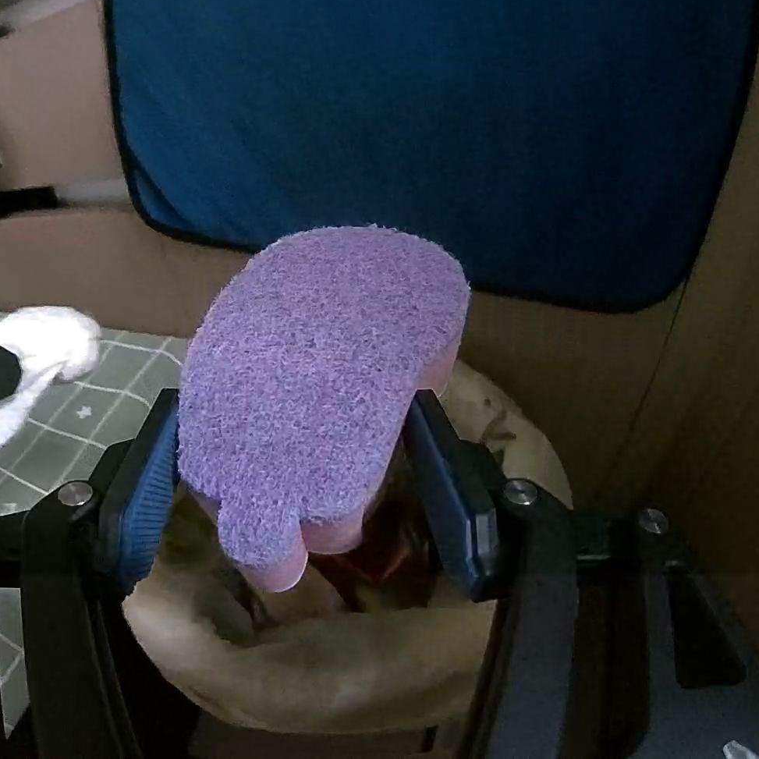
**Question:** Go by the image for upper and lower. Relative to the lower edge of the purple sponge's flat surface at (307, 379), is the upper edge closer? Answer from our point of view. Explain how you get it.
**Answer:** Normal (right, down, forward): [0.04, -0.58, -0.81]
Result: No.

